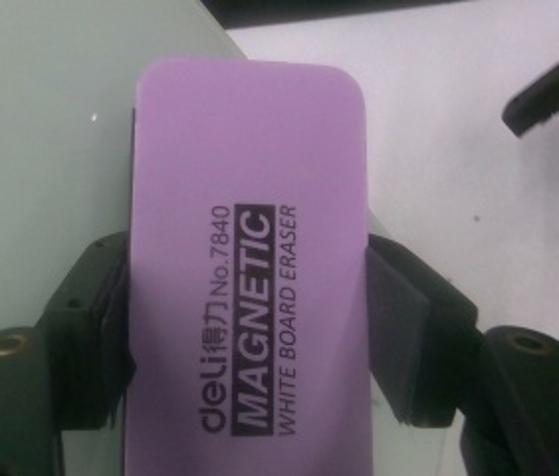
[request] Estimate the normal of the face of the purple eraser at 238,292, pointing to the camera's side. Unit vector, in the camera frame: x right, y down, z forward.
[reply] x=0.28, y=-0.11, z=-0.95
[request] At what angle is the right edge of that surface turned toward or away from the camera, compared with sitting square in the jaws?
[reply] 6 deg away from the camera.
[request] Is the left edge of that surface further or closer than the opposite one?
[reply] Closer.
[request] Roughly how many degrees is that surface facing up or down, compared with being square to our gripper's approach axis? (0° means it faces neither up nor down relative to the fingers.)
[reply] 24 deg up.
